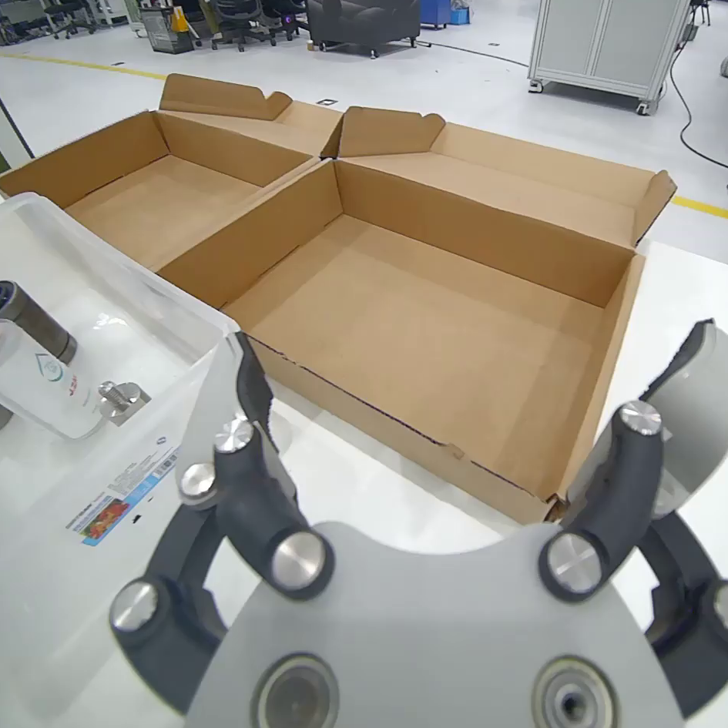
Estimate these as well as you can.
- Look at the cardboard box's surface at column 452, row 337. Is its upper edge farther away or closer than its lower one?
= Farther away.
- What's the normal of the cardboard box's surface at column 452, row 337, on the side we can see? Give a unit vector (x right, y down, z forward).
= [-0.16, -0.55, -0.82]
